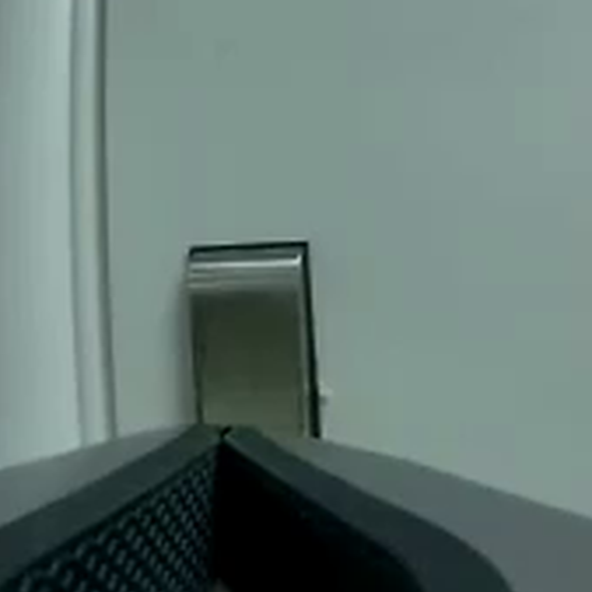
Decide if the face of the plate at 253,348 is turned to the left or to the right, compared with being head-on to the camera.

To the left.

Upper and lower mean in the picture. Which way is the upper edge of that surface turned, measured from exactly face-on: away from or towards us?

Towards us.

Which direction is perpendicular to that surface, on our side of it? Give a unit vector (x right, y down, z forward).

(-0.24, 0.08, -0.97)

